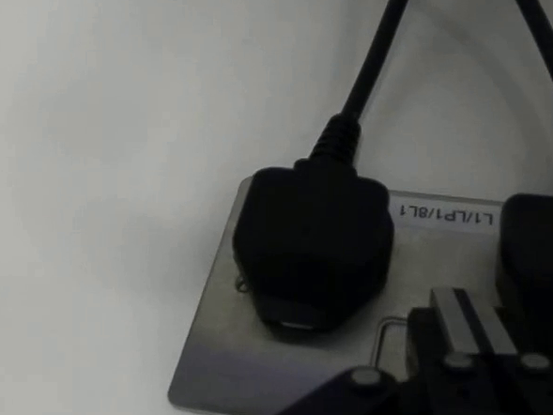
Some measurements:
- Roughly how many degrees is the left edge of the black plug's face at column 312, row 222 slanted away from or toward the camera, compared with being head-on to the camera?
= away by 3°
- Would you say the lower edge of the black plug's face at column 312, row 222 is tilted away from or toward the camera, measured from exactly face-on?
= toward
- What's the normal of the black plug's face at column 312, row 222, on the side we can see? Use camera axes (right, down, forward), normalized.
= [-0.09, -0.62, -0.78]
